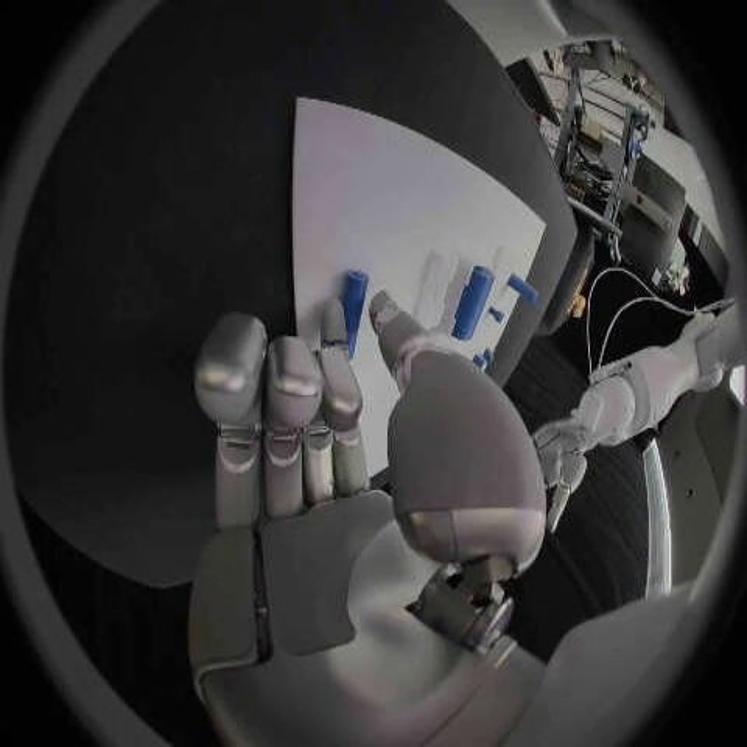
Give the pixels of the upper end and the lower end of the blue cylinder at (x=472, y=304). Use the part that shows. (x=486, y=267) and (x=457, y=339)
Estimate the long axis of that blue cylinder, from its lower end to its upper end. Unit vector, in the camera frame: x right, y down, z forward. (0.22, -0.72, -0.66)
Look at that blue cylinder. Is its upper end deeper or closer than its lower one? closer
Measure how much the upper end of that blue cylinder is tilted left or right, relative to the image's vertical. right by 22 deg
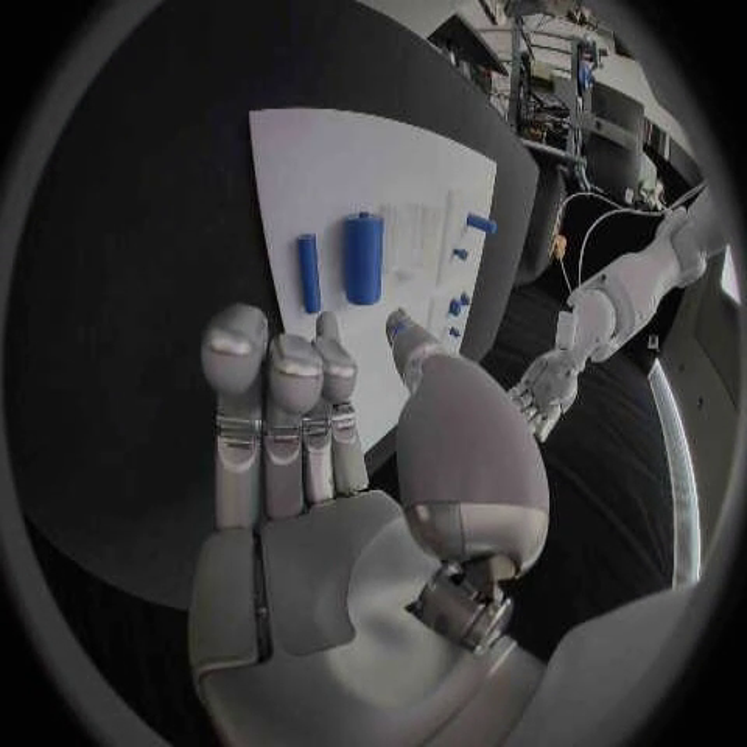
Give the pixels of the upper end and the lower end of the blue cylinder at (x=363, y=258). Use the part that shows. (x=364, y=212) and (x=362, y=304)
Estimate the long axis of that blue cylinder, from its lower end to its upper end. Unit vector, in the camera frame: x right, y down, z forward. (0.05, -0.80, -0.59)
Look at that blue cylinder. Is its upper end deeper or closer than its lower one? closer
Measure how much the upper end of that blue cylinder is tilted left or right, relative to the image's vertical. right by 1 deg
